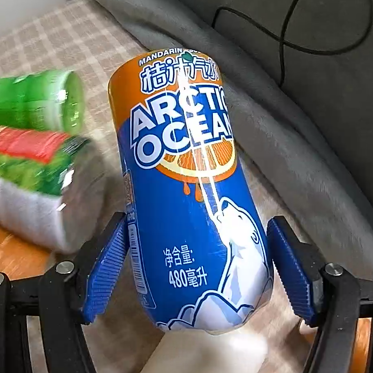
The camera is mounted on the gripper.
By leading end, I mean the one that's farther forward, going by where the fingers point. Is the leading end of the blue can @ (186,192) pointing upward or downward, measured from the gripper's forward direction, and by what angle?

60 degrees upward

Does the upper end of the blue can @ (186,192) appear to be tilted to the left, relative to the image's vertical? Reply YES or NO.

YES

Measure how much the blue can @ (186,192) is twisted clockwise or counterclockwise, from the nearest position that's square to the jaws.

13 degrees counterclockwise

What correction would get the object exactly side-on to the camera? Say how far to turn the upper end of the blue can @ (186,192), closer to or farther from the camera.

turn it 10 degrees closer to the camera

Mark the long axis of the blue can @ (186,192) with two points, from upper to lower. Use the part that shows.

(161,50) and (215,332)

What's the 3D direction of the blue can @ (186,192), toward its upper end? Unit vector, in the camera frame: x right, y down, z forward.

x=-0.18, y=-0.97, z=0.14

